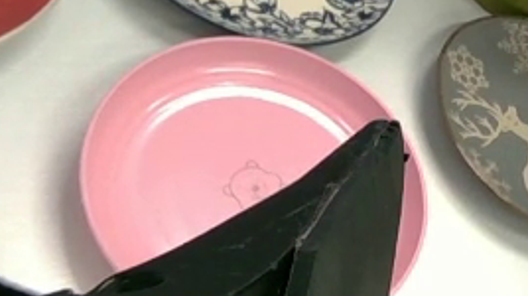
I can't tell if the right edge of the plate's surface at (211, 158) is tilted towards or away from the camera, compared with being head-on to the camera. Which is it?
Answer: away from the camera
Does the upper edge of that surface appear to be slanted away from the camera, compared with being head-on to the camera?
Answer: yes
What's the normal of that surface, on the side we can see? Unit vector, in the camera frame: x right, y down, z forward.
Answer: x=0.30, y=-0.54, z=-0.79
